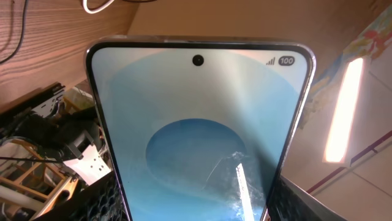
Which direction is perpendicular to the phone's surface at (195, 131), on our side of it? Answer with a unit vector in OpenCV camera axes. x=-0.02, y=0.46, z=-0.89
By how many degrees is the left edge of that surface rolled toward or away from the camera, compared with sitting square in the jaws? away by 1 degree
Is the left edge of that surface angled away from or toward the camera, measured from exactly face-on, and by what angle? away by 1 degree
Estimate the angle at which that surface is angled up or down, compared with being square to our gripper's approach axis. down by 2 degrees
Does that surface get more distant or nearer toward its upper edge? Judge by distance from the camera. nearer
